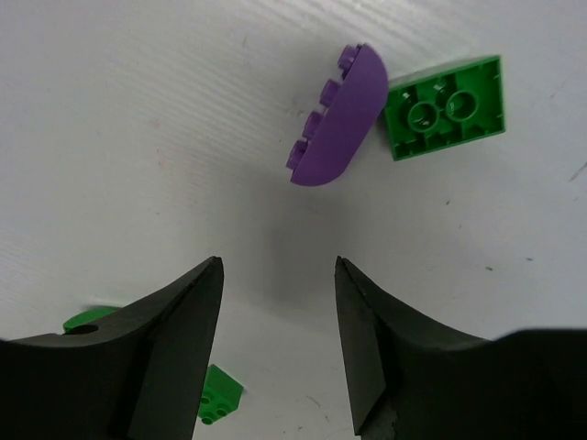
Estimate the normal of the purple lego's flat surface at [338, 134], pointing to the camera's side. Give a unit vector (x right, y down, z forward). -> [-0.07, 0.48, -0.87]
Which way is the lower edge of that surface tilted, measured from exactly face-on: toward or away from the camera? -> Away from the camera.
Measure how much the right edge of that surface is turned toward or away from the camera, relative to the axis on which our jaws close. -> Toward the camera by 4 degrees.
